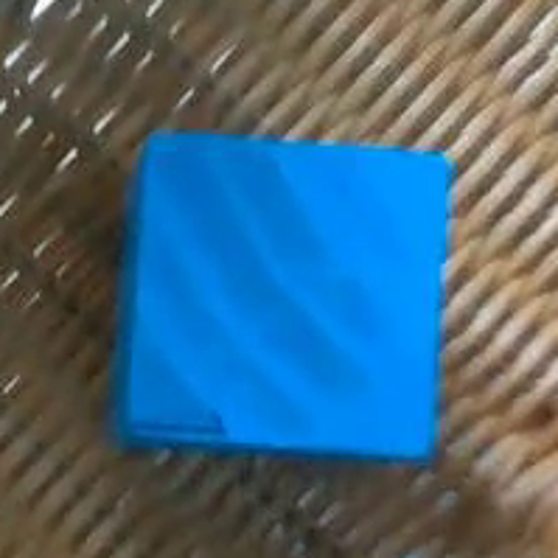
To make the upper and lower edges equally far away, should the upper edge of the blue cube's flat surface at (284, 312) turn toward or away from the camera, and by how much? turn it 11 deg toward the camera
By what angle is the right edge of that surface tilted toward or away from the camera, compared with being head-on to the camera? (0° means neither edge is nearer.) 5 deg away from the camera
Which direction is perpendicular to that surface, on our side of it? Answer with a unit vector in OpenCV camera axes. x=0.09, y=-0.20, z=-0.97
